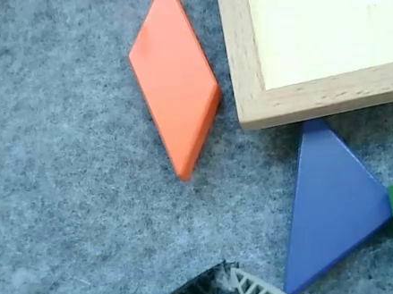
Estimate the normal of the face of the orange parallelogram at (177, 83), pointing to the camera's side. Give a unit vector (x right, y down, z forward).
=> [-0.45, -0.26, -0.85]
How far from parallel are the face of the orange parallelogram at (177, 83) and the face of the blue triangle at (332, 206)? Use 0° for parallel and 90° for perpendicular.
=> 6°.
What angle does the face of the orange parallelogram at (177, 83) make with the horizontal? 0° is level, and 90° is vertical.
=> 9°.
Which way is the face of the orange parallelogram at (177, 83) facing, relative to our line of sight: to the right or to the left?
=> Left.
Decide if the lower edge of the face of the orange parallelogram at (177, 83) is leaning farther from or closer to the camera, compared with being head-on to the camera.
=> Closer.
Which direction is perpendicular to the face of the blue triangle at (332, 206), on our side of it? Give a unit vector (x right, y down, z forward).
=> [-0.35, -0.26, -0.90]
